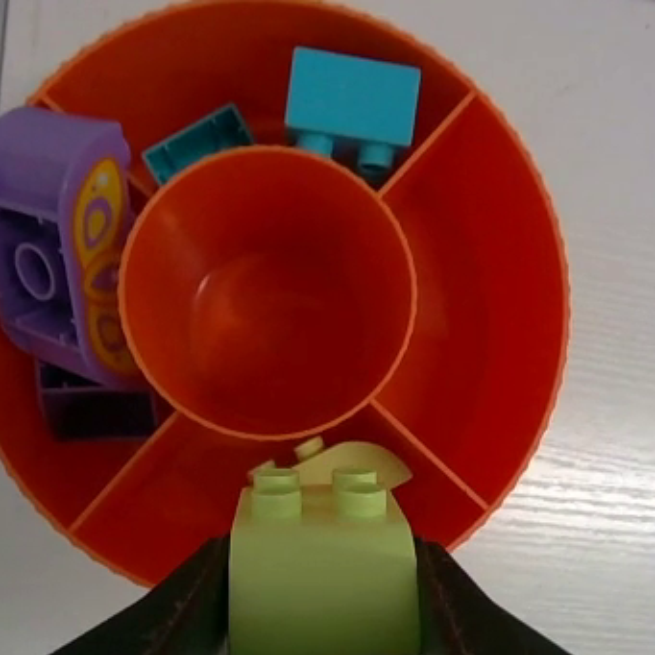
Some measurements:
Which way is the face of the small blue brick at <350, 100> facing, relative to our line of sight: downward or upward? Up
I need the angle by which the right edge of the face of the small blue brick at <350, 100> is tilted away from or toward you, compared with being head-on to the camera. 4 degrees away
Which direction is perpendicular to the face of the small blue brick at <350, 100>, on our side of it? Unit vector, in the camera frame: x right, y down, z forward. (0.03, -0.12, -0.99)
